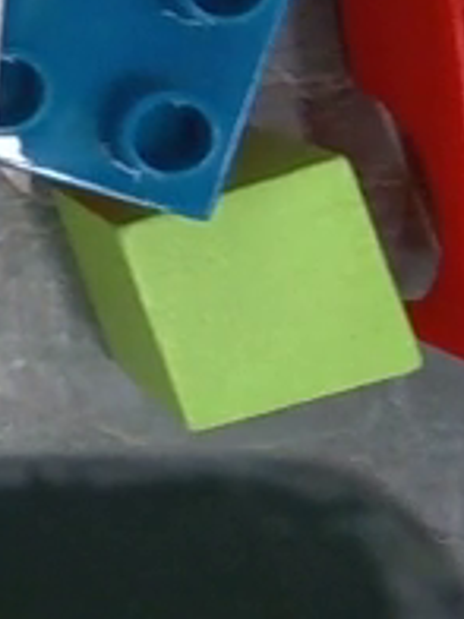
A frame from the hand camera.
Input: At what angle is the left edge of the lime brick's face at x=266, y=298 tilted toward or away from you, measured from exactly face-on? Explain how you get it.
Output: Normal (right, down, forward): (0.33, 0.31, -0.89)
Result: 22 deg toward
